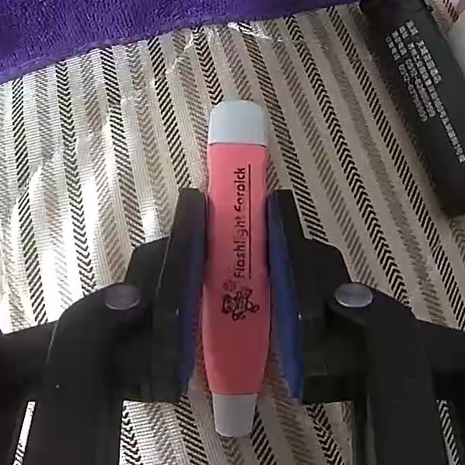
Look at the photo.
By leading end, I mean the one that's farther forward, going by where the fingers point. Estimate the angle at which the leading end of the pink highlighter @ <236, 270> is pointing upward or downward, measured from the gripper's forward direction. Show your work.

Ends: upper <237, 101>; lower <235, 438>
Axis, lower to upper (right, down, forward): x=0.01, y=-0.99, z=0.17
Fingers: x=-0.01, y=-0.55, z=0.84
Result: 47 degrees upward.

